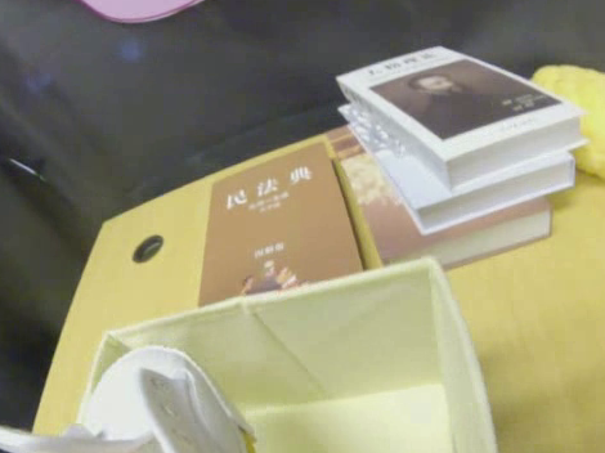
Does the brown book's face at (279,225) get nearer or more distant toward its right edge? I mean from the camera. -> Nearer
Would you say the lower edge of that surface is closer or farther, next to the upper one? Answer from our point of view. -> Closer
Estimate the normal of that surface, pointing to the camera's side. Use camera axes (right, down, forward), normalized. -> (-0.37, -0.67, -0.64)
